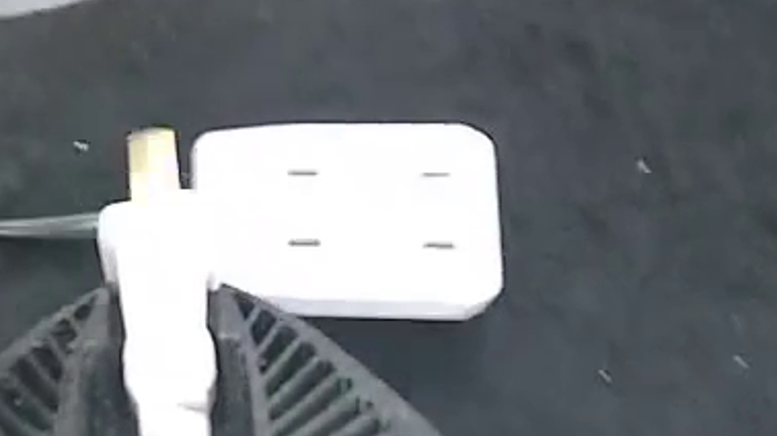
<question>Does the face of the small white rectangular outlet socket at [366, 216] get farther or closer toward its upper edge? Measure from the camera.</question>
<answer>Farther</answer>
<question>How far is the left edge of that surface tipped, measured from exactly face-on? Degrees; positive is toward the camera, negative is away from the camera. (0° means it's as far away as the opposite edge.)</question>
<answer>6</answer>
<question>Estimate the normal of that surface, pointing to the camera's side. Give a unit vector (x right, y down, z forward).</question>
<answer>[0.13, -0.24, -0.96]</answer>
